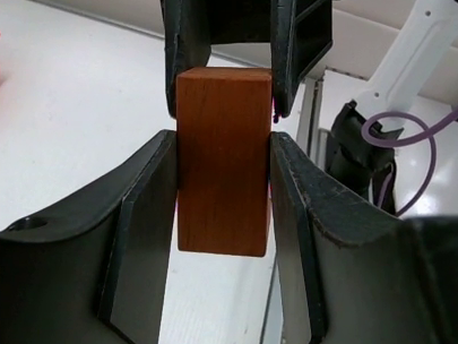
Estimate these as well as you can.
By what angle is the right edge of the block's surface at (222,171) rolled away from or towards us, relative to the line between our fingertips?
5° towards

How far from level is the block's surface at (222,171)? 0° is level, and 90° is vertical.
62°

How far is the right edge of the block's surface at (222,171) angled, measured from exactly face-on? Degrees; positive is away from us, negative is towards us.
-8

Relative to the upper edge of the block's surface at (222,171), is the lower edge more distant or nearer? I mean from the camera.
more distant

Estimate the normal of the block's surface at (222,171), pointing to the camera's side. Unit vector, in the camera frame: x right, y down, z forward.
x=-0.12, y=0.32, z=-0.94

